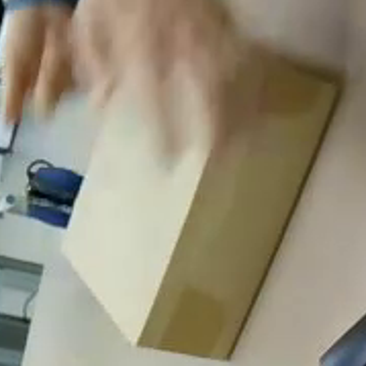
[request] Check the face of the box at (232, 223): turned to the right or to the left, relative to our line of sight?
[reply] right
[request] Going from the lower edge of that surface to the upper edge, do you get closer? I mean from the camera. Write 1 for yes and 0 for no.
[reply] 1
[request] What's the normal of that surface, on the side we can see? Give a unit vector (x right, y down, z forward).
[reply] [0.37, 0.34, -0.86]
